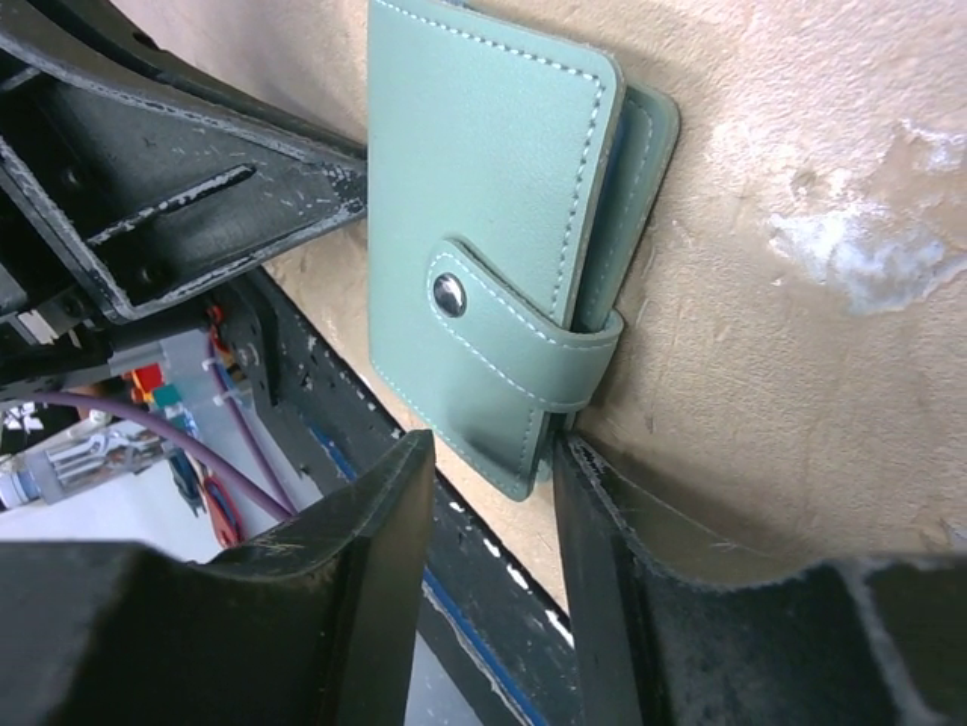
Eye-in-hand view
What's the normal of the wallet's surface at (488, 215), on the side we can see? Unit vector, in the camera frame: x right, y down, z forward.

x=-0.76, y=0.33, z=-0.56

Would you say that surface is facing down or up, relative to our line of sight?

down

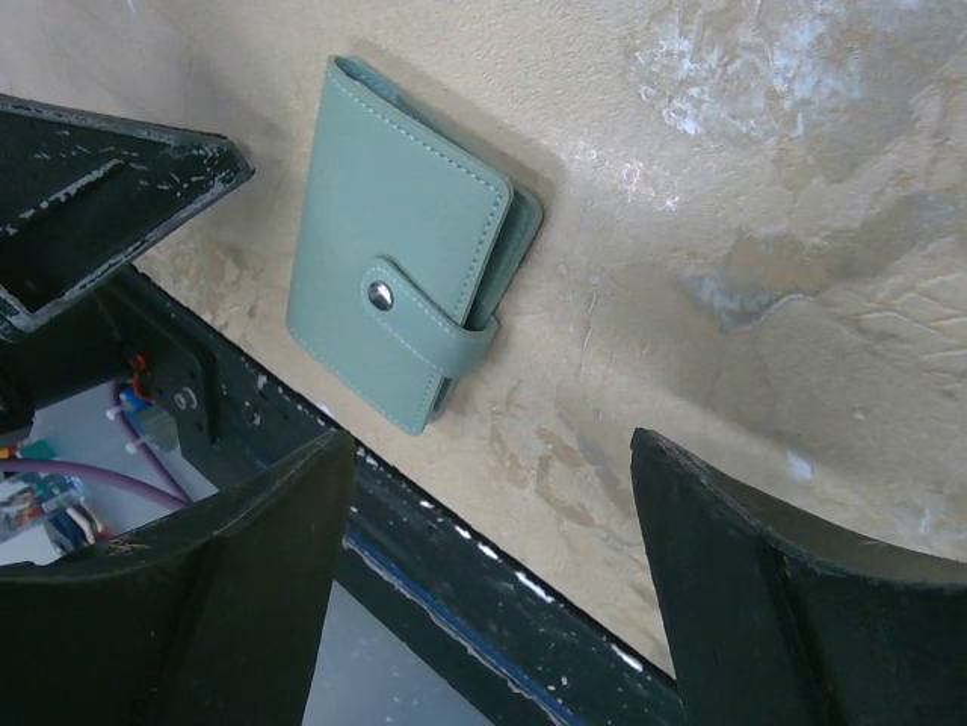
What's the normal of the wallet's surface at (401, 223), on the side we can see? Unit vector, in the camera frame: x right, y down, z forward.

x=-0.58, y=0.40, z=-0.71

